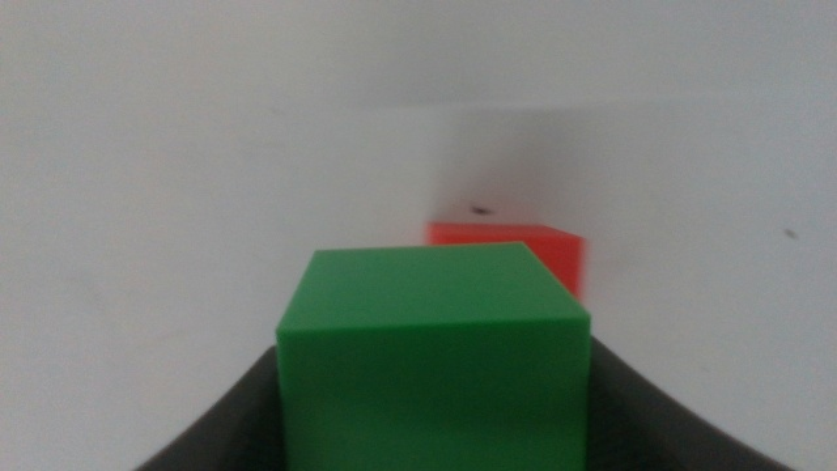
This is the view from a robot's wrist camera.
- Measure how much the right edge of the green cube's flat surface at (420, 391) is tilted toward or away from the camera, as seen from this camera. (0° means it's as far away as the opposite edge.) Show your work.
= Normal (right, down, forward): (0.00, 0.25, -0.97)
Result: away from the camera by 1°
